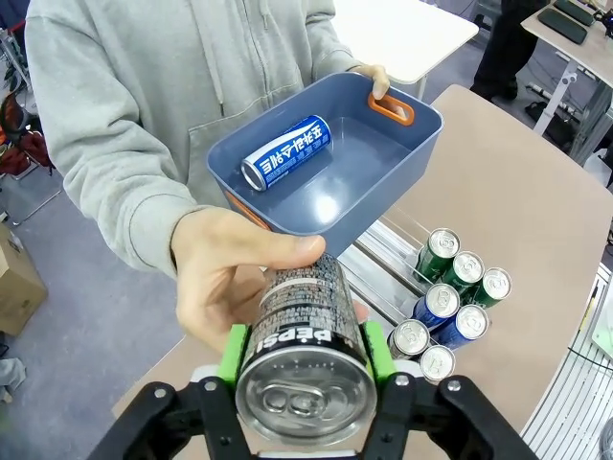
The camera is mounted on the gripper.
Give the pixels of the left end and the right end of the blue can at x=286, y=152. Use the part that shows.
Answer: x=246, y=180 and x=328, y=125
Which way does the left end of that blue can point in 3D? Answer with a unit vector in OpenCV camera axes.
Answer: [-0.71, 0.59, -0.38]
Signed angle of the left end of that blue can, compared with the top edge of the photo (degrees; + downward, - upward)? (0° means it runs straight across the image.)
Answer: 34
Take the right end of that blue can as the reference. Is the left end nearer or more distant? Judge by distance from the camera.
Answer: Nearer
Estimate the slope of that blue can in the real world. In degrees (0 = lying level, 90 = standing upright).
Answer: 5°
